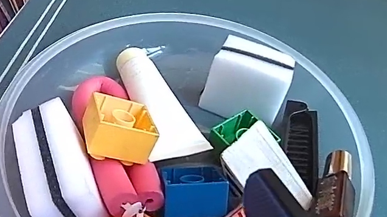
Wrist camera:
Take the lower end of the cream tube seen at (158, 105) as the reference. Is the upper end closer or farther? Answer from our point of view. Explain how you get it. Ends: upper (125, 49); lower (191, 161)
Axis, lower to upper (right, down, forward): (-0.45, -0.66, 0.60)
Result: Farther.
